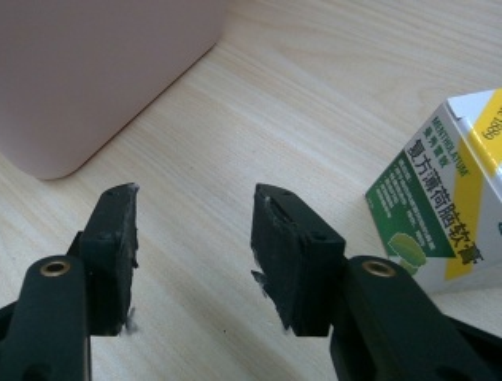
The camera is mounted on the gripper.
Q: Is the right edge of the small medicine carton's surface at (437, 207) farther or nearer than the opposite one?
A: Nearer
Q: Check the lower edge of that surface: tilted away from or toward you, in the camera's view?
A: Away from me
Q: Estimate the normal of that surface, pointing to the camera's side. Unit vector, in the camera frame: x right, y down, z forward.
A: (-0.97, 0.14, -0.18)
